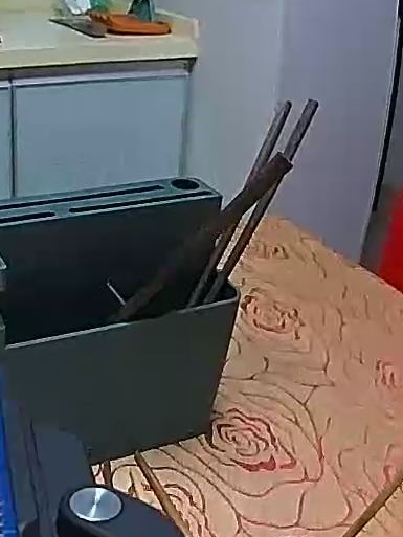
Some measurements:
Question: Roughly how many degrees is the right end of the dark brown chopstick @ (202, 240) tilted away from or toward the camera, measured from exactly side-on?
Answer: 12° toward

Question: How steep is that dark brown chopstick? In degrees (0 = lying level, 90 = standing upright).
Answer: 50°

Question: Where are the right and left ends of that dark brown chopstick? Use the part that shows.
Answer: (287, 158) and (114, 320)

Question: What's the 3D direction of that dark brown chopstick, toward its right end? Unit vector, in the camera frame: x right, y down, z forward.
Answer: (0.73, -0.64, -0.24)

